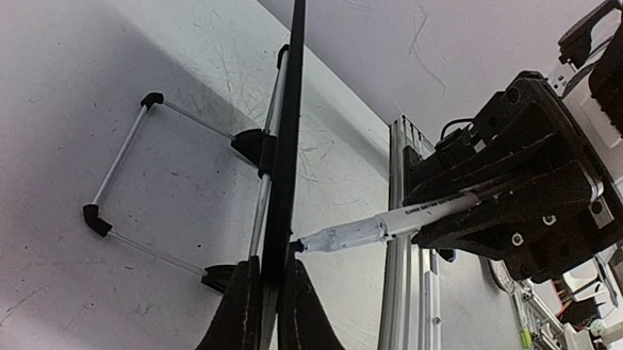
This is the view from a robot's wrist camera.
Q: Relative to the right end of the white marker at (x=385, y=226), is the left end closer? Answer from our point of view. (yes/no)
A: yes
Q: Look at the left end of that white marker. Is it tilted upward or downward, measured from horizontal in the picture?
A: downward
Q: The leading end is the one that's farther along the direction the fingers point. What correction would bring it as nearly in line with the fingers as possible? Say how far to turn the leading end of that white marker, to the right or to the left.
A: turn it 73° to the left
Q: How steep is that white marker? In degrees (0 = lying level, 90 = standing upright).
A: 29°
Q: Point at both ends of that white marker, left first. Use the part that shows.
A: (x=292, y=249) and (x=477, y=195)
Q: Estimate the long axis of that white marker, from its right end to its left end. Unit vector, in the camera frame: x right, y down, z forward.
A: x=-0.92, y=0.15, z=-0.37
